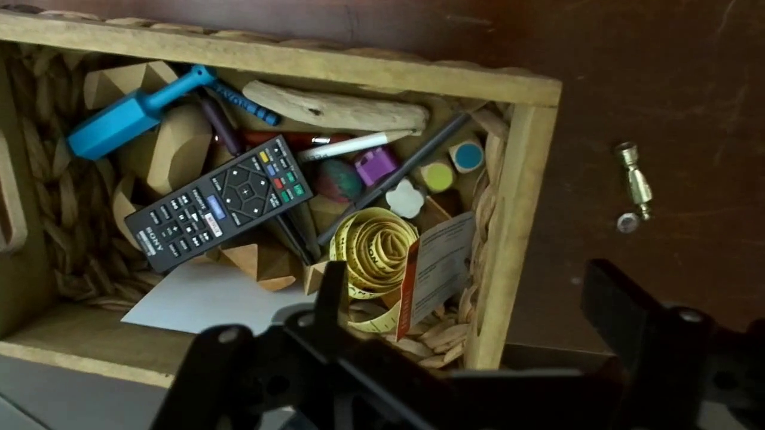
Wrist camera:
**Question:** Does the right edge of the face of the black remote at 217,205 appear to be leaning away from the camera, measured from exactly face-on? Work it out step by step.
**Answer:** Normal (right, down, forward): x=-0.18, y=0.29, z=-0.94
Result: no

